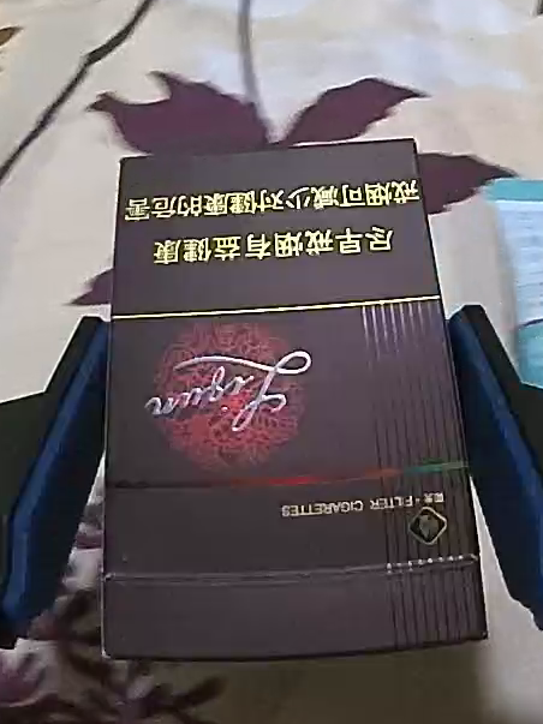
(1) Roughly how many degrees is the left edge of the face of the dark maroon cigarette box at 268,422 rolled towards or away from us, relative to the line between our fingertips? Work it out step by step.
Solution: Normal (right, down, forward): x=-0.07, y=-0.37, z=-0.93
Line between the fingertips: x=1.00, y=0.00, z=0.00
Result: 4° away.
